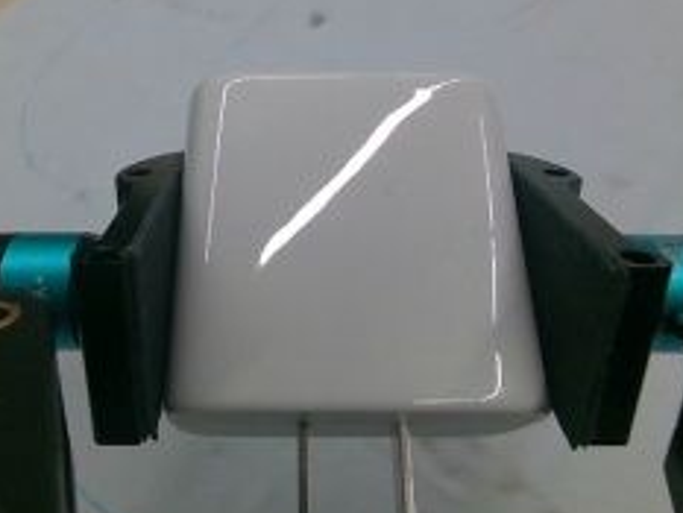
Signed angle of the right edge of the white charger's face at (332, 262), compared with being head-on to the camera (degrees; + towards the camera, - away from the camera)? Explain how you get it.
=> Normal (right, down, forward): [0.03, -0.28, -0.96]
Result: -1
